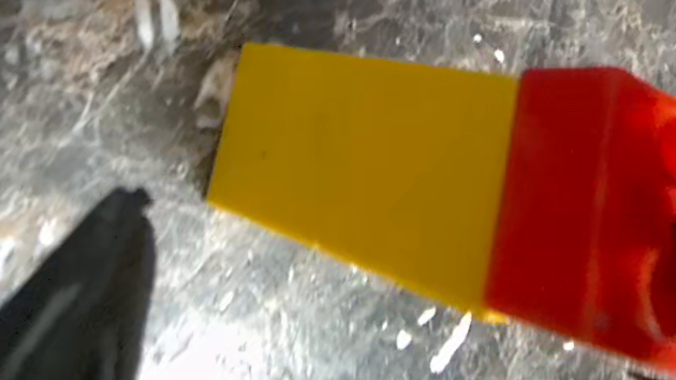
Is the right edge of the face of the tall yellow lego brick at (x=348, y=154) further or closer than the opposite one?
Closer
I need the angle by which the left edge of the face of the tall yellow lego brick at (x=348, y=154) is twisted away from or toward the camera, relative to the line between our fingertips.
Away by 43 deg
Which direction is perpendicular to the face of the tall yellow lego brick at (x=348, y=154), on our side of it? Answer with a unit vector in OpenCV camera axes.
x=-0.74, y=-0.13, z=-0.66
